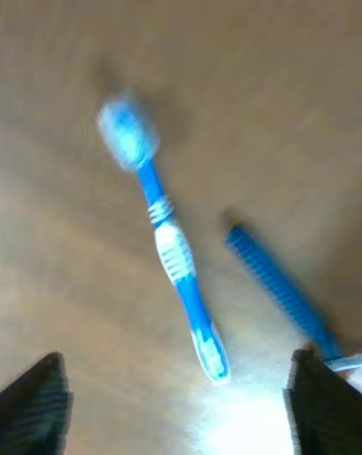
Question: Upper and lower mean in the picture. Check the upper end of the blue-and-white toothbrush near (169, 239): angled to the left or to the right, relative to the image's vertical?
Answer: to the left

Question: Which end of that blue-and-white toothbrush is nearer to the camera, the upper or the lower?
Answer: the upper end

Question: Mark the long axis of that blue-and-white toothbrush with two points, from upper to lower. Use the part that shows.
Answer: (115, 97) and (223, 382)

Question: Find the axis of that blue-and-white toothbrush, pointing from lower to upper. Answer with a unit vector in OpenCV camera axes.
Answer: x=-0.33, y=-0.91, z=-0.24

